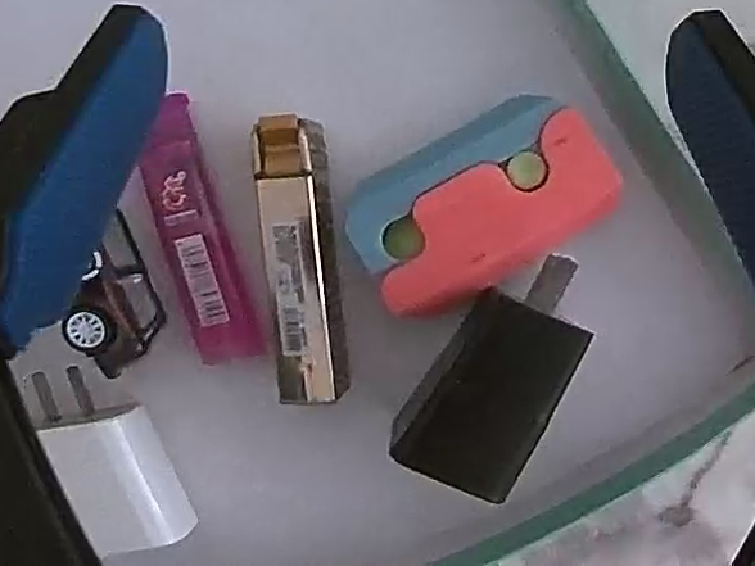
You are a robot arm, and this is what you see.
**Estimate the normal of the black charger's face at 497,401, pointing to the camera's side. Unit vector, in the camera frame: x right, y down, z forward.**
x=-0.06, y=0.04, z=-1.00

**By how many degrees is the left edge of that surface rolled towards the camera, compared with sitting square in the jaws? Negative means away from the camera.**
-2

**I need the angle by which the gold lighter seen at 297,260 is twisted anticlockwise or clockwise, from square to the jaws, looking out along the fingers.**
Anticlockwise by 10 degrees

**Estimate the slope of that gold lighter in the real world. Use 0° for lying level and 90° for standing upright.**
0 degrees

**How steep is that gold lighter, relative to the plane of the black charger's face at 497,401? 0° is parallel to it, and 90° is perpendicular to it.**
4 degrees

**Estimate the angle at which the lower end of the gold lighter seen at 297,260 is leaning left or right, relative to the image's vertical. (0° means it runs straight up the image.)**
Right by 6 degrees

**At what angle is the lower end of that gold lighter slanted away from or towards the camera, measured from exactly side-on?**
Away from the camera by 4 degrees

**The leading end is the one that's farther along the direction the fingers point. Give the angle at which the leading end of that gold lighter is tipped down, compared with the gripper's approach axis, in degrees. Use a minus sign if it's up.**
-46

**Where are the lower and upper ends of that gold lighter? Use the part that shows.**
316,404 and 283,113

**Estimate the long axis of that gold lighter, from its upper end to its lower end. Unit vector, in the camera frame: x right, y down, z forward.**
x=0.11, y=0.99, z=0.10

